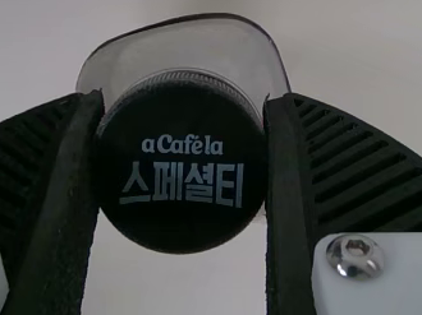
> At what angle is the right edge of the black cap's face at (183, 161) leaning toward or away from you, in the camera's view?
toward by 6°
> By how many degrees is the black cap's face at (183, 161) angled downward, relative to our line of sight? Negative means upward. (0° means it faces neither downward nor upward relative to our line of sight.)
12
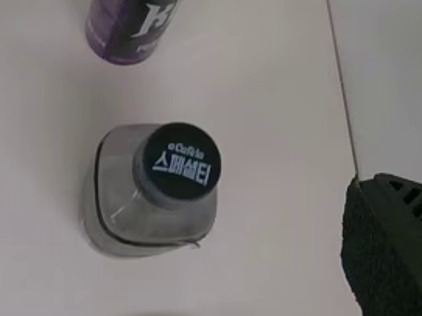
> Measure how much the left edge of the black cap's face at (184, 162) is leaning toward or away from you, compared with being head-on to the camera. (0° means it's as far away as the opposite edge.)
toward by 16°
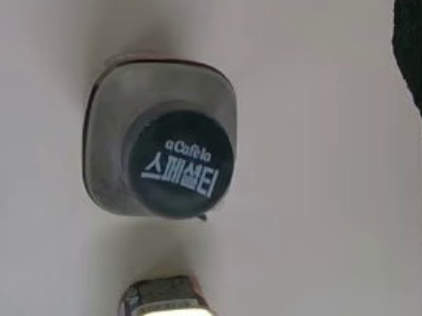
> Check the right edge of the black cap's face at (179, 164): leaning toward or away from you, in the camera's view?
away
